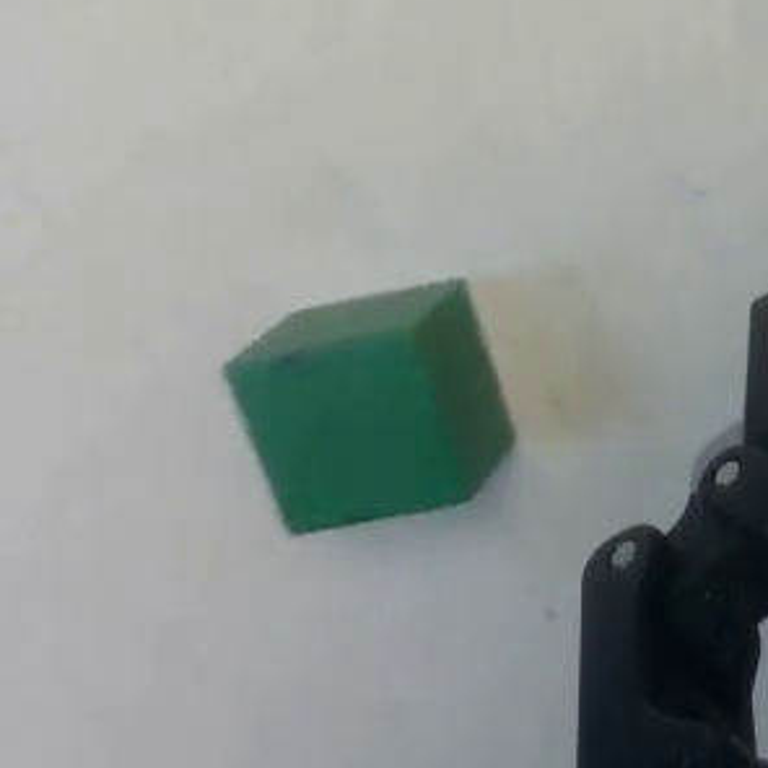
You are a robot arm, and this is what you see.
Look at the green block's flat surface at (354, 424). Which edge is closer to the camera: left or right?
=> The right edge
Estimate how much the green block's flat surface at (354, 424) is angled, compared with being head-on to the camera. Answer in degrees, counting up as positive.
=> -23
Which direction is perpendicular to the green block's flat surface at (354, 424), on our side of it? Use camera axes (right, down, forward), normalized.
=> x=-0.32, y=0.35, z=-0.88
